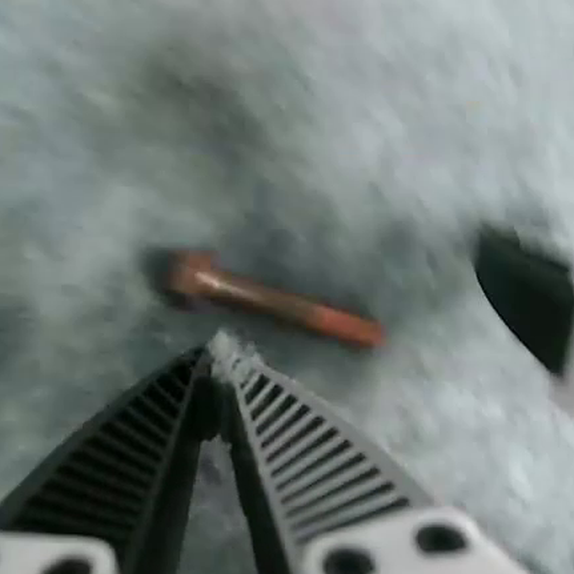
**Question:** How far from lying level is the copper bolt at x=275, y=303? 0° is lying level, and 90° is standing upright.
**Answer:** 1 deg

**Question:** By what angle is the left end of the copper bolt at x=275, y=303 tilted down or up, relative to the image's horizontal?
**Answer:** 18 deg up

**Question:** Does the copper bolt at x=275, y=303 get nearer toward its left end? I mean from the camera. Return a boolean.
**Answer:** True

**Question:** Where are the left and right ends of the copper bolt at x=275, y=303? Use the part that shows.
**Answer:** x=171, y=268 and x=382, y=338

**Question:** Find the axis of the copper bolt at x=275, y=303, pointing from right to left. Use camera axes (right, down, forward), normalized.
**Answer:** [-0.91, -0.31, -0.28]

